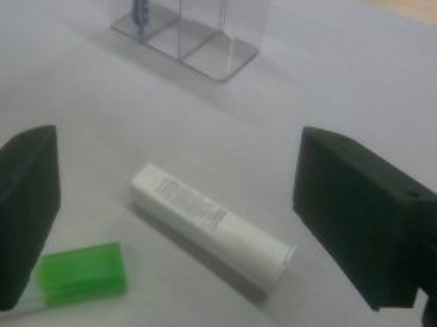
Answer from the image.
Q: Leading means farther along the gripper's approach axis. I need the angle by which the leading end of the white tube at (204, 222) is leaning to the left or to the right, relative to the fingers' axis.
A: left by 51°
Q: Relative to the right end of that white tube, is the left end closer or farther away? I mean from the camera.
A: farther away
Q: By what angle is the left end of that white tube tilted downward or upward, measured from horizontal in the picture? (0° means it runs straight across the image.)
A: up by 33°
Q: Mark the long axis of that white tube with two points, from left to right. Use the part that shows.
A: (134, 177) and (282, 272)
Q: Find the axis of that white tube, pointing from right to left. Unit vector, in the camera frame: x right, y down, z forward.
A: x=-0.84, y=-0.45, z=0.29
